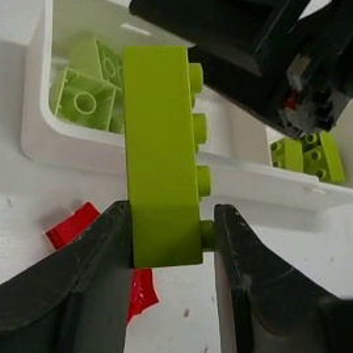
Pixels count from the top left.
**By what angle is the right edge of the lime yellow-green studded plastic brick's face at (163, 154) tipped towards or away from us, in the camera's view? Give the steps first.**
Normal (right, down, forward): x=0.02, y=-0.15, z=-0.99
Result: 0 deg

